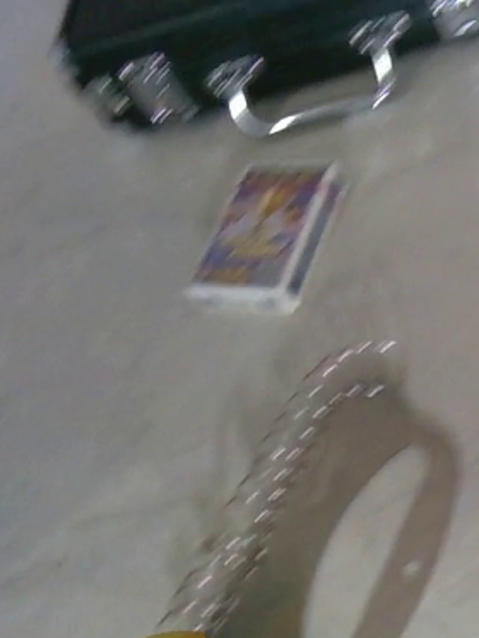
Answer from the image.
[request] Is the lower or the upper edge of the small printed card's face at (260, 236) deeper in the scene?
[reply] the upper edge
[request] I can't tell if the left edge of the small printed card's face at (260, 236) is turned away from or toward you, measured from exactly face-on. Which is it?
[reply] away from me
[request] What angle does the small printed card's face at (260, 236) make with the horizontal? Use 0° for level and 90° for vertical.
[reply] 1°
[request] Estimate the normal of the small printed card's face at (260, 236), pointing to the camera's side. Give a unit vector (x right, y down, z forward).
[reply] x=-0.52, y=-0.52, z=-0.68
